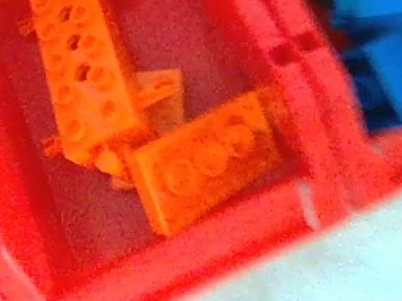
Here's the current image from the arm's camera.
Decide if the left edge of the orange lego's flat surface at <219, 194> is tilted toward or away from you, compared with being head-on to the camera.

toward

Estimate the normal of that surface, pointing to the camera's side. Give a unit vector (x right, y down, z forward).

(0.39, -0.16, -0.91)

